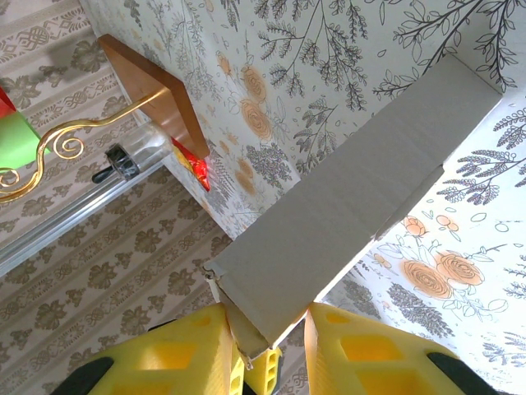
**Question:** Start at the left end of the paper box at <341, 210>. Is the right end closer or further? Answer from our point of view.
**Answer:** further

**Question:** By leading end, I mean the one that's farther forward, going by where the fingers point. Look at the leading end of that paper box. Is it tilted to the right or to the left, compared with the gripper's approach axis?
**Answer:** to the right

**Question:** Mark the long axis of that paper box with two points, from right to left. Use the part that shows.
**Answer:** <476, 74> and <221, 328>

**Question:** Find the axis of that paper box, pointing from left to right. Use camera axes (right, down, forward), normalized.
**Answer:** [0.72, -0.62, 0.31]

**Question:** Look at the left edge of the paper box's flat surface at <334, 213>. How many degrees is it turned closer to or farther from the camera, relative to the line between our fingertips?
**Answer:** 5 degrees closer to the camera

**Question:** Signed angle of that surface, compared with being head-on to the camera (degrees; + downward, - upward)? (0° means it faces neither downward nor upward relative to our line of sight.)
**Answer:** -20

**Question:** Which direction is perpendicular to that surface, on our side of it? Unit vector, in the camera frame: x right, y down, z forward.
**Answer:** [0.07, -0.38, -0.92]

